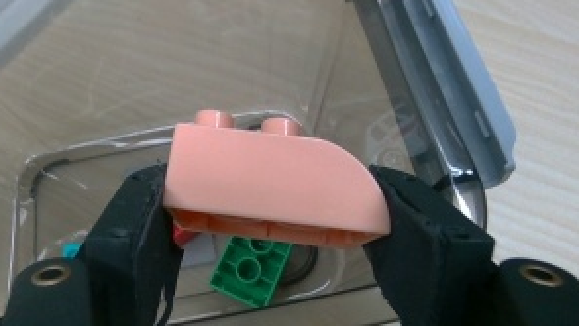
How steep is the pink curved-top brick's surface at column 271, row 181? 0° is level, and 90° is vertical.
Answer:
5°
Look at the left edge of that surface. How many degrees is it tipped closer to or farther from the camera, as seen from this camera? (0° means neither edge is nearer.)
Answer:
5° closer to the camera
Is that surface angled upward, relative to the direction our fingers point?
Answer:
yes
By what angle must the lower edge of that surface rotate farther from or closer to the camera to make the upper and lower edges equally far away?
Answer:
turn it 21° farther from the camera
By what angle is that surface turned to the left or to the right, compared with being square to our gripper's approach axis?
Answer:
0°
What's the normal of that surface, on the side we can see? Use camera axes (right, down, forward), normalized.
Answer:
[0.12, -0.40, -0.91]
